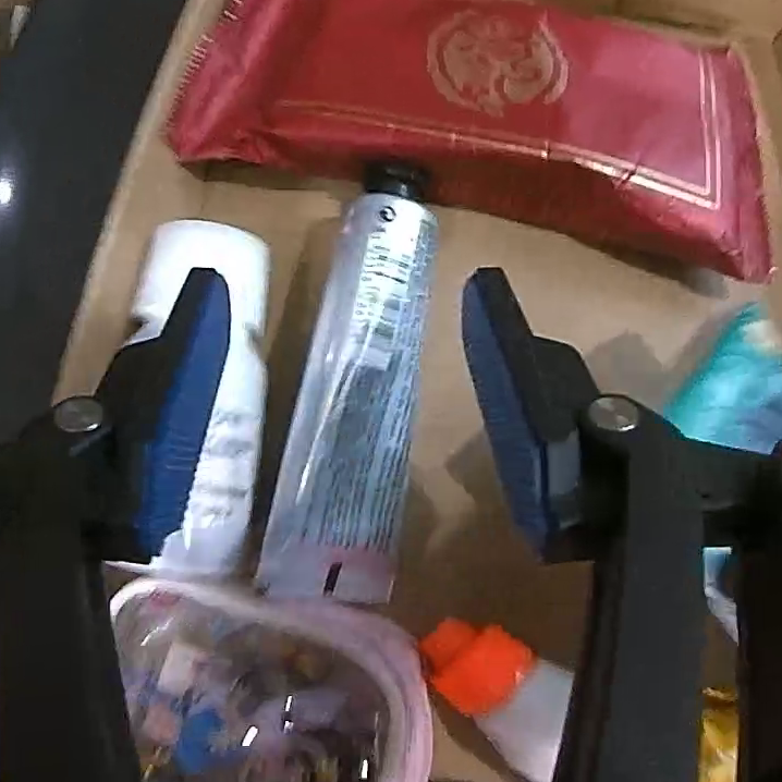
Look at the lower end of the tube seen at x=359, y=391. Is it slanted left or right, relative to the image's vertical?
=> left
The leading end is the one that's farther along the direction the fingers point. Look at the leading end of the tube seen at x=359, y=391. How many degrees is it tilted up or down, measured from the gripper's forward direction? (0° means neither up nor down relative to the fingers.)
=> 44 degrees up
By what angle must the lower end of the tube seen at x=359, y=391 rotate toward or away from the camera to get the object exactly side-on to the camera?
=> turn it 8 degrees away from the camera
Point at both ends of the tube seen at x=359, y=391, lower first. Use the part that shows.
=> x=316, y=606 and x=397, y=172
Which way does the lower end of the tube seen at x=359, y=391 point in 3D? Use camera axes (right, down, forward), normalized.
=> [-0.16, 0.98, -0.13]
